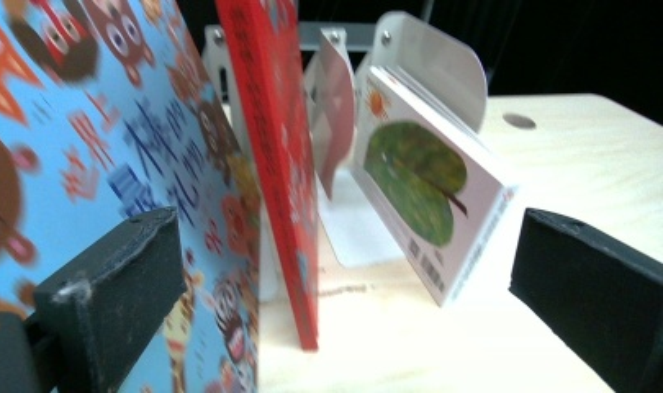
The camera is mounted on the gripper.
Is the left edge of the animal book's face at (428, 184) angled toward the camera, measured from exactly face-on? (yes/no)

No.

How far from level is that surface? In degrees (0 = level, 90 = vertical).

89 degrees.

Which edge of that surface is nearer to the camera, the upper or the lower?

Upper.

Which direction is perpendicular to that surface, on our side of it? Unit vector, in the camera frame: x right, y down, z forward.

x=-0.93, y=0.18, z=-0.33

